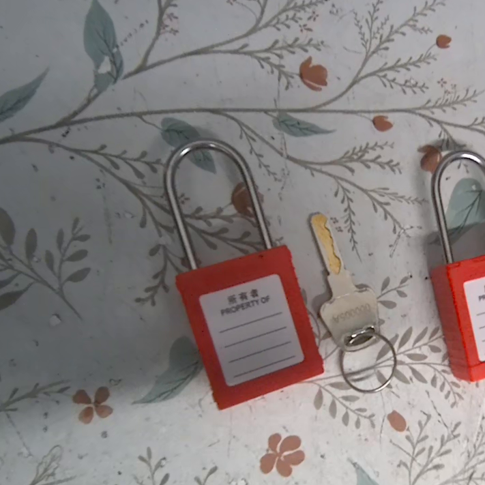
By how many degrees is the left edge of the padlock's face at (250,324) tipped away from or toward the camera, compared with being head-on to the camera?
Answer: 2 degrees away from the camera
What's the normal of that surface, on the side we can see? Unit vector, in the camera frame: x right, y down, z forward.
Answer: x=-0.04, y=-0.15, z=-0.99
